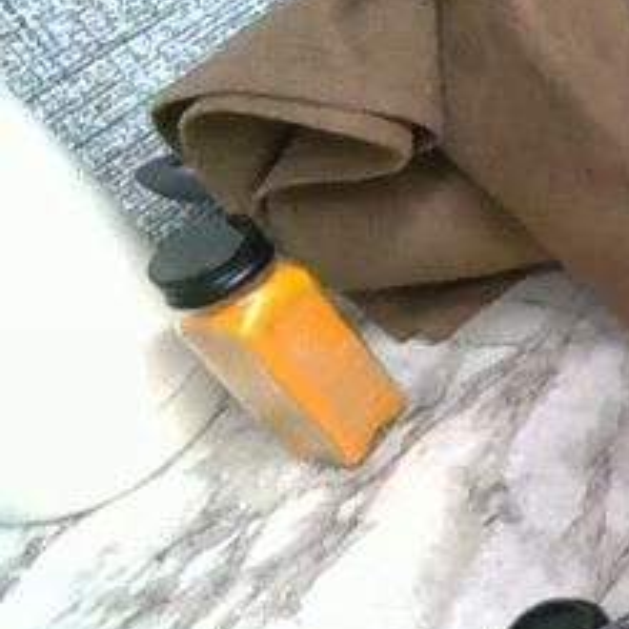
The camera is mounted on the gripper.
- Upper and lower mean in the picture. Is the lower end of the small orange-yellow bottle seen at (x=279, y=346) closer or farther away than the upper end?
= farther away
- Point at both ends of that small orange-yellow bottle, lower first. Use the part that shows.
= (x=370, y=453) and (x=182, y=230)
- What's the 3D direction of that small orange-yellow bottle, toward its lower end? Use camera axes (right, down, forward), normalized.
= x=0.52, y=0.74, z=0.42
